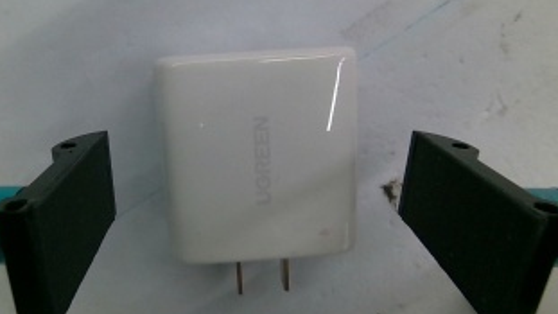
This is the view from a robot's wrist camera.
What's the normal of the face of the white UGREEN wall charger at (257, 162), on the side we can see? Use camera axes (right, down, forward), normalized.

(0.17, 0.18, -0.97)

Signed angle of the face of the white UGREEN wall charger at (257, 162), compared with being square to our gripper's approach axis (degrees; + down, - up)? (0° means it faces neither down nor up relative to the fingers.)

-8

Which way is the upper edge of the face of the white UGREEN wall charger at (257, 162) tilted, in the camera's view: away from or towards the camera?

Towards the camera

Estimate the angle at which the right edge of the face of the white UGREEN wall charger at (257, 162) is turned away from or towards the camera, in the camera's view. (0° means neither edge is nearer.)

7° away from the camera

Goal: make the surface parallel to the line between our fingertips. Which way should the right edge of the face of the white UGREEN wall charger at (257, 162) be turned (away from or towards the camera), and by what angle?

Turn it 2° towards the camera

